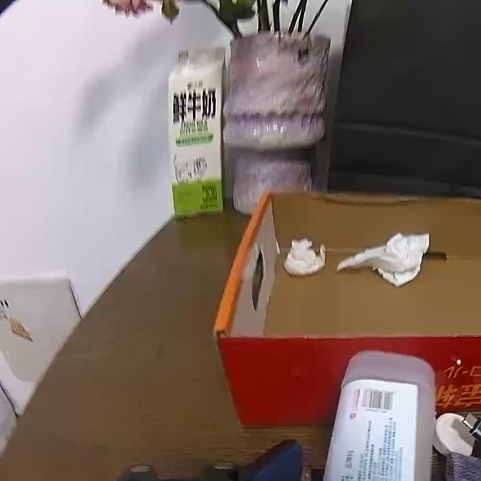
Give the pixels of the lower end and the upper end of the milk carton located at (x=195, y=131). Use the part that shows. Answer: (x=200, y=214) and (x=197, y=49)
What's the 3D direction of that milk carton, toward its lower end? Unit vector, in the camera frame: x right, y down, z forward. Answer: [0.10, 0.92, 0.38]
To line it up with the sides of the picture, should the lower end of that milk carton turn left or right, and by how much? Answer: turn it 1° left
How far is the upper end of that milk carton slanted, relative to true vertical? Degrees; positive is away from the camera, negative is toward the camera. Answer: 2
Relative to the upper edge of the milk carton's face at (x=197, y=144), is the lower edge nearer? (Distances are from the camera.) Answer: no
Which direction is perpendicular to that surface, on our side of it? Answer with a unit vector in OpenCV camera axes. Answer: [-0.02, 0.39, -0.92]
